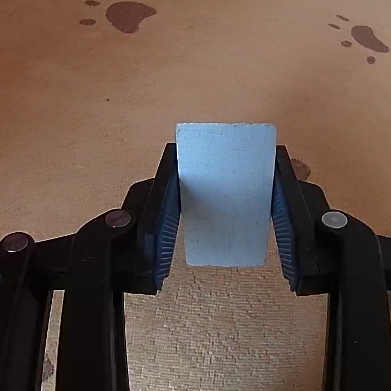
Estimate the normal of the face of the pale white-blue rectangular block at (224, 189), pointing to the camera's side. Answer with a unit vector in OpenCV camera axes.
(-0.09, 0.56, -0.82)
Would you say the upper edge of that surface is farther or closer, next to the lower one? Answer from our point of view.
Closer.
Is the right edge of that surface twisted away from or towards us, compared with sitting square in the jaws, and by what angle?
Towards us by 2°.
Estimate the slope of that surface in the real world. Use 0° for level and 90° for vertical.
61°.
